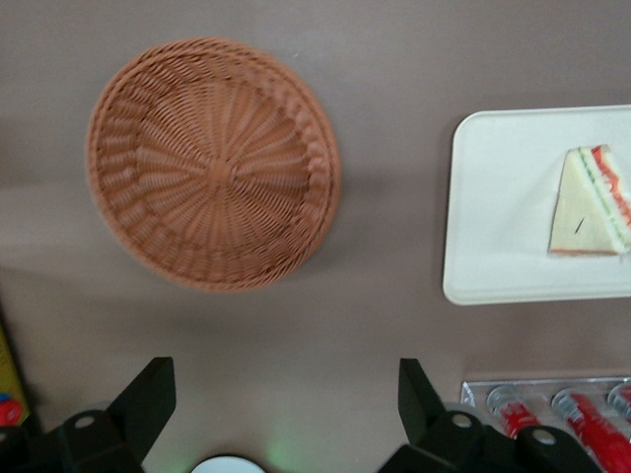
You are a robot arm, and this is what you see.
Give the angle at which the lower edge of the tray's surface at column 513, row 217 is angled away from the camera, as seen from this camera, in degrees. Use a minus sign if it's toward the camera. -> 19
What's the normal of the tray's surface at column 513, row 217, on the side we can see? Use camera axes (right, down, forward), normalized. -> [0.01, 0.33, -0.94]
